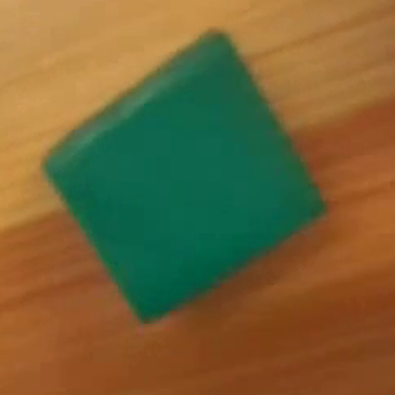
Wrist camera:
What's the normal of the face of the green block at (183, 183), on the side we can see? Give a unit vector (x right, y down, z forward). [0.08, 0.20, -0.98]
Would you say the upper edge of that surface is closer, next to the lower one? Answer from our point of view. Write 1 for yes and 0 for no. 1
